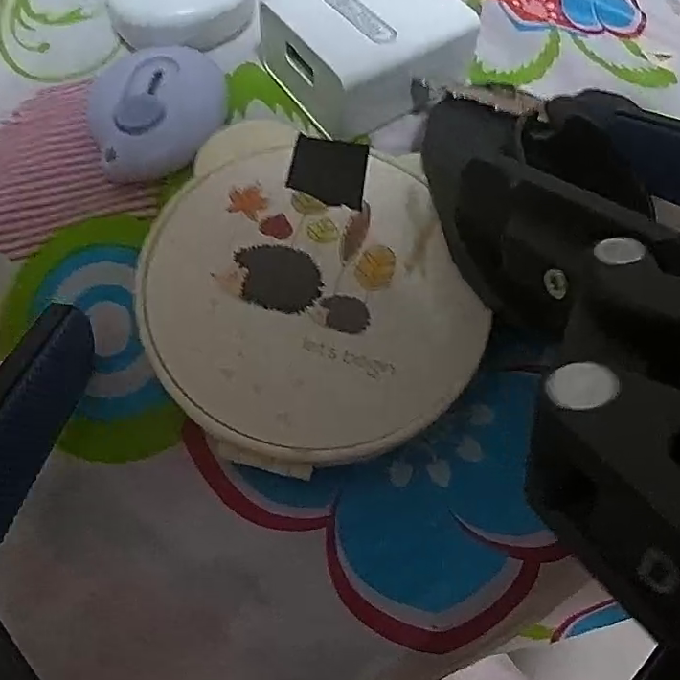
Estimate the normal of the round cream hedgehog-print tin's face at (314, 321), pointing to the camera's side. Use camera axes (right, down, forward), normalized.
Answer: (0.04, -0.33, -0.94)
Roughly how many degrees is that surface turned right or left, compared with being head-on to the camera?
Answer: 0°
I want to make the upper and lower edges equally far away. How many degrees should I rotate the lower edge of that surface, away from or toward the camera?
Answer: turn it away from the camera by 21°
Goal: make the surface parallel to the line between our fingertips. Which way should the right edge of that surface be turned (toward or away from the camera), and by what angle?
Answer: turn it toward the camera by 1°
